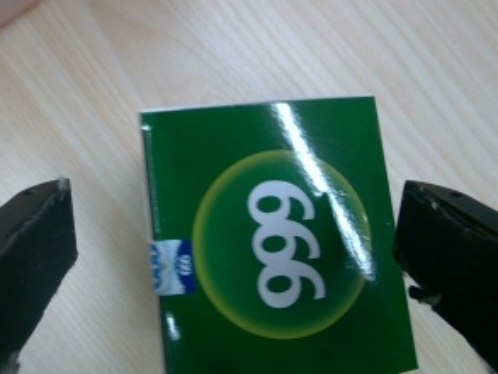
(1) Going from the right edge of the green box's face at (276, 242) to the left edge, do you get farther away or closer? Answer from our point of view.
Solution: Closer.
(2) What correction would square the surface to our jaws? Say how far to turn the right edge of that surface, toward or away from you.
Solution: Turn it 6° toward me.
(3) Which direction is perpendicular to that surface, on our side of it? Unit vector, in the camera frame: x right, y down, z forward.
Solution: x=0.23, y=-0.04, z=-0.97
